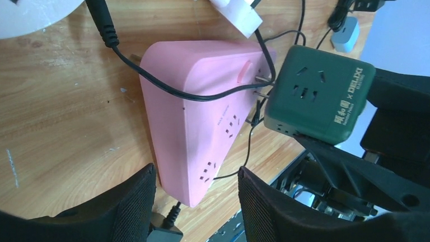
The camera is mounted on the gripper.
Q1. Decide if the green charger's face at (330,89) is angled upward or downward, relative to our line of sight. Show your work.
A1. Normal (right, down, forward): (-0.22, -0.18, -0.96)
Result: Upward.

